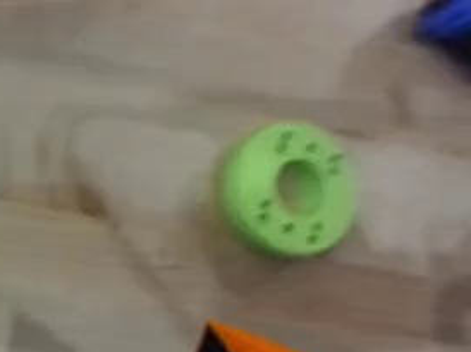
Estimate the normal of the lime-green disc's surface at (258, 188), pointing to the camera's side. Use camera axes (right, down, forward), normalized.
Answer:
[0.59, -0.23, -0.77]
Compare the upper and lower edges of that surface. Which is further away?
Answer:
upper
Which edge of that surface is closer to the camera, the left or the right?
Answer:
left
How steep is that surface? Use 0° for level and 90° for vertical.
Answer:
1 degree
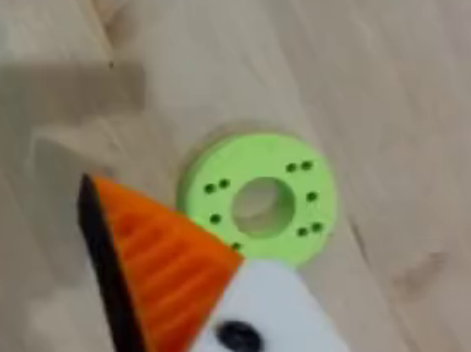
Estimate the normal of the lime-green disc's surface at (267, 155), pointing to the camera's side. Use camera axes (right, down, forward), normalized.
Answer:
[0.40, 0.12, -0.91]
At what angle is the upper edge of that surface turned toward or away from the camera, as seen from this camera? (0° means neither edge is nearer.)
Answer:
6 degrees toward
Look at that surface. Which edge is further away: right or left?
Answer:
right
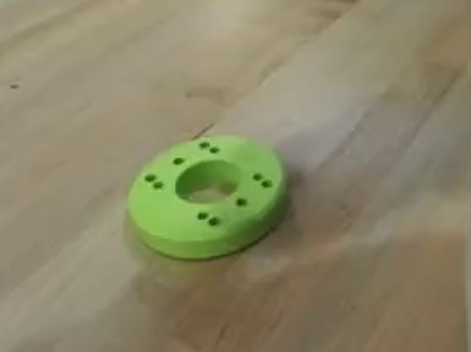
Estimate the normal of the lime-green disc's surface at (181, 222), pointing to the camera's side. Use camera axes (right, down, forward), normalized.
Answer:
[-0.17, -0.72, -0.67]
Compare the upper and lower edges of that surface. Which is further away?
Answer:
upper
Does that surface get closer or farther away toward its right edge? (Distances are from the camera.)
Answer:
closer
